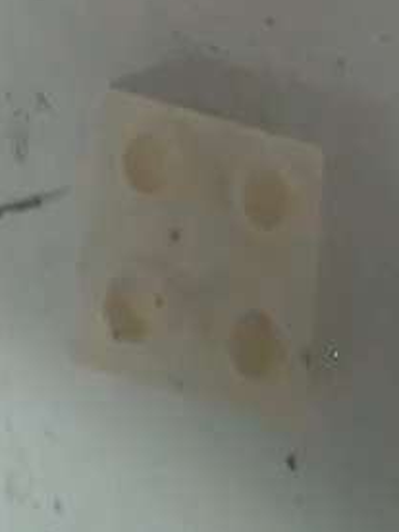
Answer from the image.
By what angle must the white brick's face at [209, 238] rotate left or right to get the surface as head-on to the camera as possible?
Turn it 9° left

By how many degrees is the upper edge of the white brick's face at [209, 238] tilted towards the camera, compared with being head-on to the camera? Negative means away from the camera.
0

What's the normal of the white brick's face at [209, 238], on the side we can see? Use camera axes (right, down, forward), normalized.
x=0.15, y=0.01, z=-0.99

